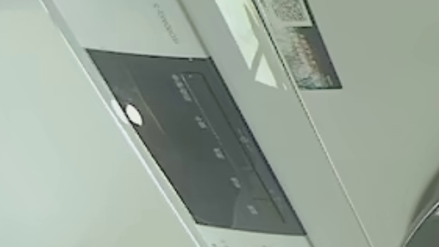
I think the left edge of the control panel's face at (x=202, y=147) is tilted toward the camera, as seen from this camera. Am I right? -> no
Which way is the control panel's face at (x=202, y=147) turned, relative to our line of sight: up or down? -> down
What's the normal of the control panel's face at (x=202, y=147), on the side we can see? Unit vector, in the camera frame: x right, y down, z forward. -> [-0.44, 0.68, -0.59]
